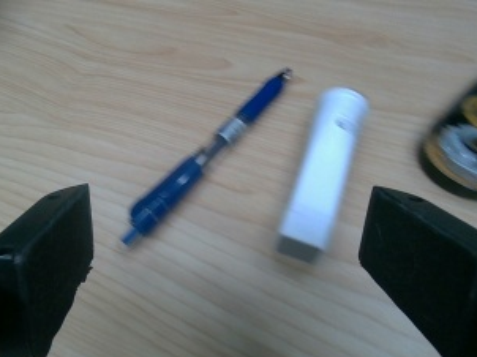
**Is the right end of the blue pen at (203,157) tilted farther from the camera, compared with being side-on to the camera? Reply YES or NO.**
YES

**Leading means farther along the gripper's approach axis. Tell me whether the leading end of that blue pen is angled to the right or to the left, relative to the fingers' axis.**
Right

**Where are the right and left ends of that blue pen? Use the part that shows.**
(291,71) and (121,239)

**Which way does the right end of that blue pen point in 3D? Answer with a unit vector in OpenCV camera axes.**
(0.57, -0.64, 0.51)

